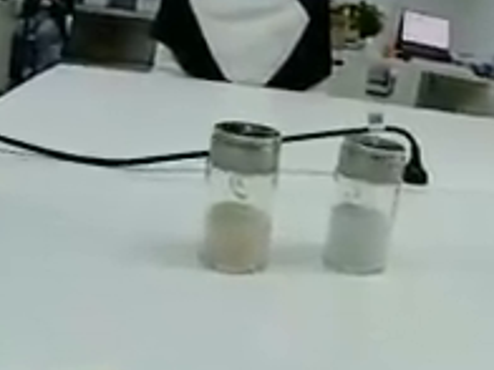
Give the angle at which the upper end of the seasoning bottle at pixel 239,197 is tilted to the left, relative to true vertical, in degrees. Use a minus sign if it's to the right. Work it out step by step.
Ends: upper 248,122; lower 233,272
Axis, lower to upper (right, down, forward): (0.11, -0.95, -0.28)
Up: (0.11, -0.94, -0.32)
Result: 0

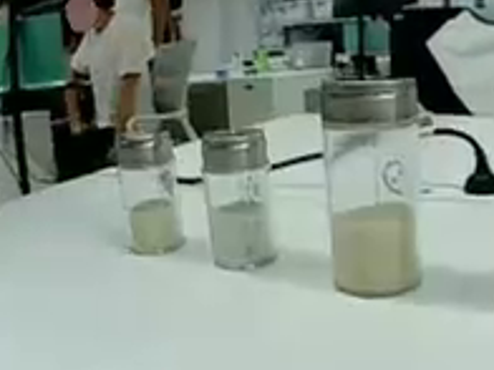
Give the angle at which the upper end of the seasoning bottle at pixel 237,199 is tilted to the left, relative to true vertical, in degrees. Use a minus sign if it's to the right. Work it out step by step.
Ends: upper 233,130; lower 245,267
Axis, lower to upper (right, down, forward): (-0.08, -0.98, -0.20)
Up: (-0.11, -0.97, -0.24)
Result: -2

